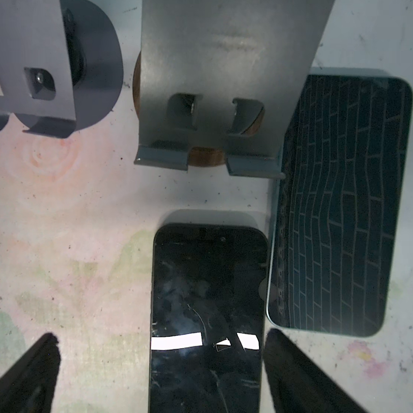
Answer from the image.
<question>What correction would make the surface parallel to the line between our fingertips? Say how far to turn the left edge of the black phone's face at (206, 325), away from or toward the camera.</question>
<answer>turn it toward the camera by 4°</answer>
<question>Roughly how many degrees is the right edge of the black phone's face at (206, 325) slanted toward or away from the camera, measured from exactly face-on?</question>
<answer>away by 7°</answer>
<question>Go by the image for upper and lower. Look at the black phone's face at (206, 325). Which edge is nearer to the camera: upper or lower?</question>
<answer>upper</answer>
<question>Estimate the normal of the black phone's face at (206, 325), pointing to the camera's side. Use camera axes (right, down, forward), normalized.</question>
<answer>[0.13, 0.08, -0.99]</answer>
